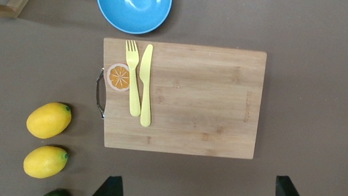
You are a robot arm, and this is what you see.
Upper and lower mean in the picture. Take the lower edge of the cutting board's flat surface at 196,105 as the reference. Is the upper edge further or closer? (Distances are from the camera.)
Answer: closer
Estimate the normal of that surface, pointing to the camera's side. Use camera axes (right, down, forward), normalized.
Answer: x=-0.15, y=0.27, z=-0.95
